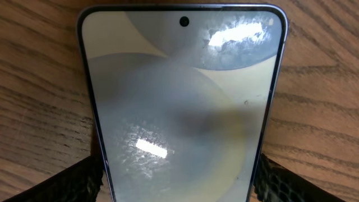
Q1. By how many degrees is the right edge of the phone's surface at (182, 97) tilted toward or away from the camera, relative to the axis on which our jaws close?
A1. away by 1 deg

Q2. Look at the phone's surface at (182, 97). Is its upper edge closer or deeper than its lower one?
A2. closer

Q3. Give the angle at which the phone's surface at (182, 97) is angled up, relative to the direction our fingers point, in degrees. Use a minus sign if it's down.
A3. 3

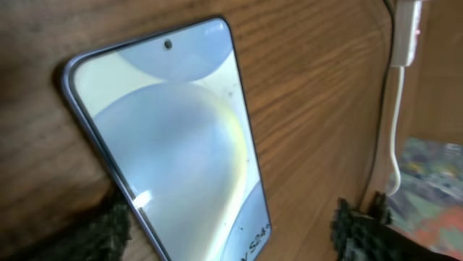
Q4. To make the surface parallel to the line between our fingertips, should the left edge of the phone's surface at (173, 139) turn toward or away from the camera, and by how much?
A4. turn it away from the camera by 46 deg

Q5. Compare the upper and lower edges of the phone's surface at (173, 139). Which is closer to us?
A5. upper

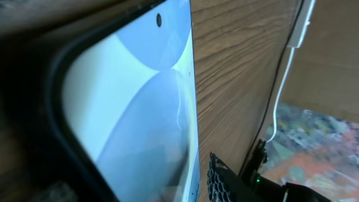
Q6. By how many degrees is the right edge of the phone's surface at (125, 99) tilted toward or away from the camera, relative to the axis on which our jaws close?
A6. away by 57 deg

